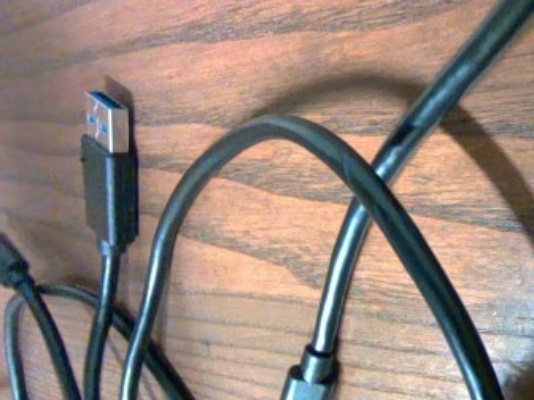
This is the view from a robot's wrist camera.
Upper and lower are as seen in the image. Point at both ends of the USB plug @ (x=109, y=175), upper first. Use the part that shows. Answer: (x=101, y=92) and (x=116, y=254)
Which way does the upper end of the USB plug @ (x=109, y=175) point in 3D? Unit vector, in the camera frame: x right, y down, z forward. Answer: (0.06, -0.95, -0.31)
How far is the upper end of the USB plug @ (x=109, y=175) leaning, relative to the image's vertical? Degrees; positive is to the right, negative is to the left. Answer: -5
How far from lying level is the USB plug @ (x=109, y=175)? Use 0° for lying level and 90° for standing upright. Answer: 2°
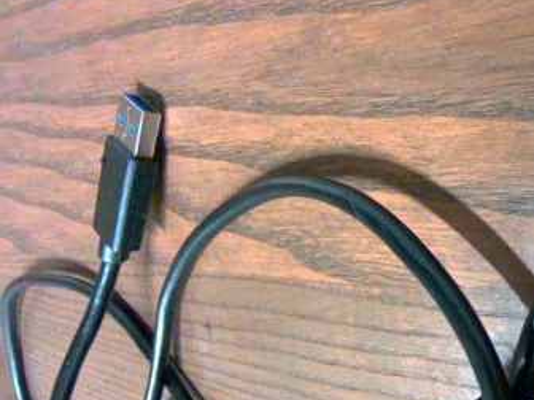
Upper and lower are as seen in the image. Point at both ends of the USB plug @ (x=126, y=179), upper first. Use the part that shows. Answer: (x=137, y=96) and (x=115, y=261)
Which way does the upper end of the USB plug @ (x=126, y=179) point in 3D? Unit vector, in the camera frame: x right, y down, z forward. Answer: (0.23, -0.88, -0.42)
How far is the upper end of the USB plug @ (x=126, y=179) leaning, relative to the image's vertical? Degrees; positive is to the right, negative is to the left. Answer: 8
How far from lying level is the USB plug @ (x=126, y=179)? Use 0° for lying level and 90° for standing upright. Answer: 7°
